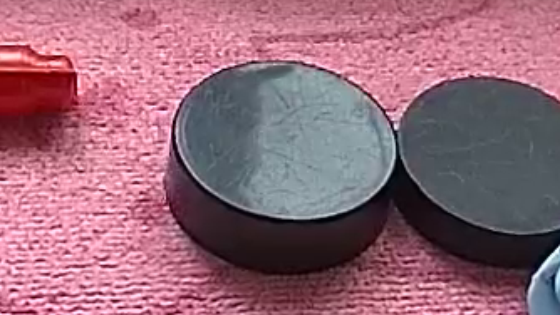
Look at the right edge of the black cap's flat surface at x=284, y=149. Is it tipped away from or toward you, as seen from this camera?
Away

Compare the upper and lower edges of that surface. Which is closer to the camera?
Lower

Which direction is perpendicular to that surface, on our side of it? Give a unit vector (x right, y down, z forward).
x=0.11, y=-0.70, z=-0.71

